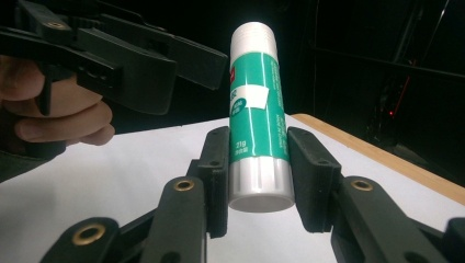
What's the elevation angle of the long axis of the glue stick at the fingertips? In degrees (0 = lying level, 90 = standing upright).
32°
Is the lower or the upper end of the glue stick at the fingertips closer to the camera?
The lower end
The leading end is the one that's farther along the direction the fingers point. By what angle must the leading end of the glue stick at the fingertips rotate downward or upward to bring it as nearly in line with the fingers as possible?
Turn it 40° downward
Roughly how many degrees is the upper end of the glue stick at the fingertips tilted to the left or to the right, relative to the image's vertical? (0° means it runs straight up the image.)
2° to the left
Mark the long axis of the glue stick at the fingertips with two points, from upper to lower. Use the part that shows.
252,22 and 259,212
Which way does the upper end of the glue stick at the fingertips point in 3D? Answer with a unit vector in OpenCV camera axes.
[0.02, -0.85, 0.53]
